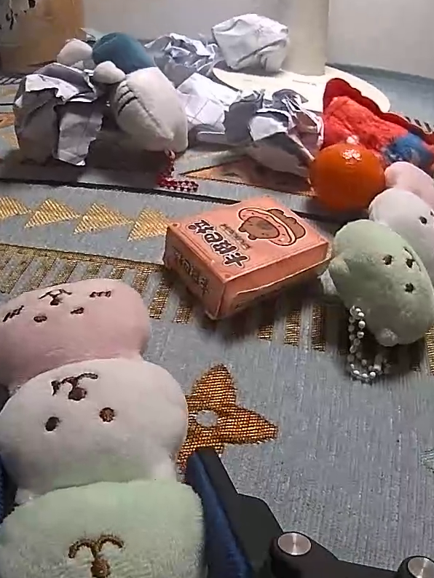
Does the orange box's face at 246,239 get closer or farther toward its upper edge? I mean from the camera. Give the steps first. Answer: Normal (right, down, forward): x=0.10, y=-0.72, z=-0.68
Result: Farther.
